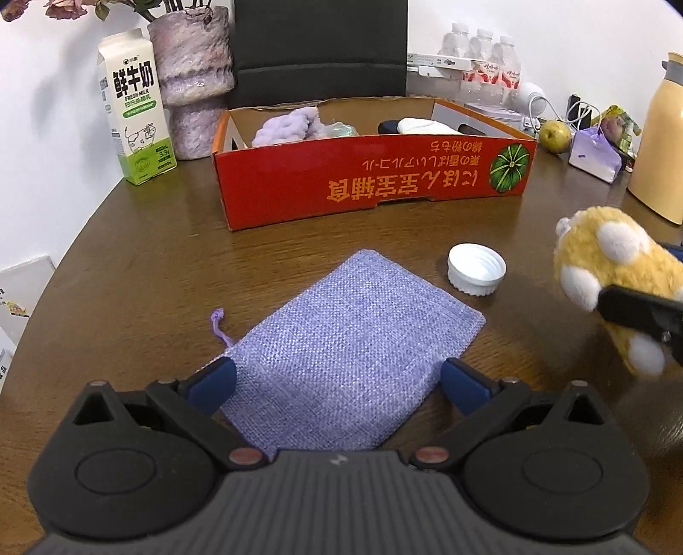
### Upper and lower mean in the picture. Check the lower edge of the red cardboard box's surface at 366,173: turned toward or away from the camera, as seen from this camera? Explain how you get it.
Normal (right, down, forward): [0.28, 0.67, -0.69]
Result: away

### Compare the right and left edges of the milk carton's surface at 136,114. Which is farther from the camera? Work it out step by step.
Normal (right, down, forward): [0.77, 0.39, -0.50]
Result: right

